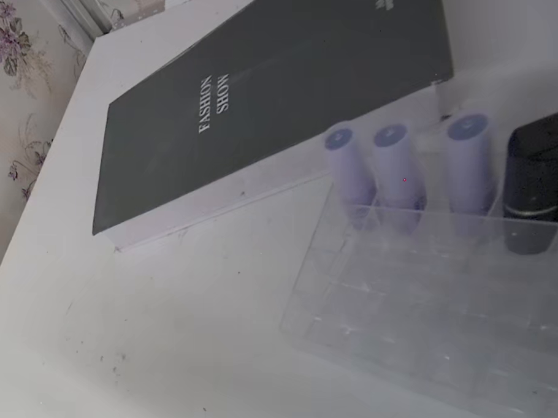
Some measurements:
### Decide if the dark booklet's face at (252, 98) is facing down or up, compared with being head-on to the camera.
Up.

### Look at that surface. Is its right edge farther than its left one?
No.

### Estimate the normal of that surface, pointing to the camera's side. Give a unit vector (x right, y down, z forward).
x=-0.34, y=-0.53, z=-0.78

